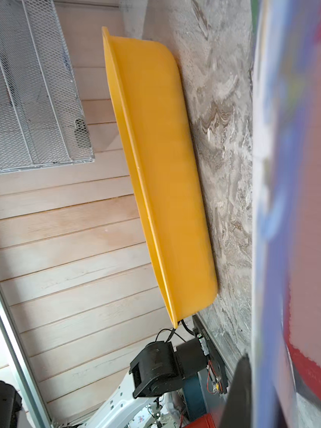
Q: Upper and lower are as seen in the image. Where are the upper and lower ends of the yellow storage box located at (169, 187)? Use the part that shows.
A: (134, 26) and (198, 319)
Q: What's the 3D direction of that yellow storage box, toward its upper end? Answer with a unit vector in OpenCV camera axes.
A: [-0.22, -0.96, -0.15]
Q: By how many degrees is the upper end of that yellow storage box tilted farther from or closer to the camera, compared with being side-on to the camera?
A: 5° closer to the camera
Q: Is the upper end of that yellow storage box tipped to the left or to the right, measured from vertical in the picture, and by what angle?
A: 12° to the left
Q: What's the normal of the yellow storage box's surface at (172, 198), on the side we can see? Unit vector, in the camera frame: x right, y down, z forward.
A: [0.38, 0.06, -0.92]
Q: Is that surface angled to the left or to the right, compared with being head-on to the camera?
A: to the right
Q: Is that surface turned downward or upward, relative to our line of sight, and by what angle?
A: 1° downward
